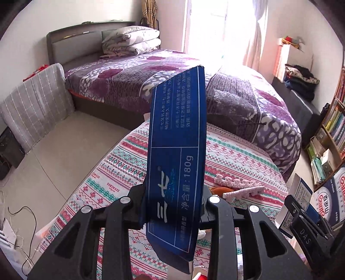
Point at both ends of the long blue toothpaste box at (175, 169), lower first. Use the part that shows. (167, 271) and (179, 64)
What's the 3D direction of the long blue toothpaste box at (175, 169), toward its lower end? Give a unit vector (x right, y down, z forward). x=-0.06, y=0.99, z=-0.12
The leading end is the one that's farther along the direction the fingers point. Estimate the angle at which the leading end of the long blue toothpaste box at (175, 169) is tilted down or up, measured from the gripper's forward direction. 69 degrees up
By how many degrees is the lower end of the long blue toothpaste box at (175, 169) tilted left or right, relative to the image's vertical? 3 degrees left
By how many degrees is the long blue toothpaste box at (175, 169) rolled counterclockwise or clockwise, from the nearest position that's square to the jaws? 3 degrees clockwise
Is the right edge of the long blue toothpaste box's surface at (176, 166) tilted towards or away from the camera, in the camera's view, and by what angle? 37 degrees towards
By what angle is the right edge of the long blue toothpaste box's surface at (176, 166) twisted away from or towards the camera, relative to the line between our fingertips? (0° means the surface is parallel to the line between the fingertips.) 41 degrees towards
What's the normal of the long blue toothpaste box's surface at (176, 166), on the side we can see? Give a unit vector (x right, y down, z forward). x=-0.63, y=-0.13, z=-0.77
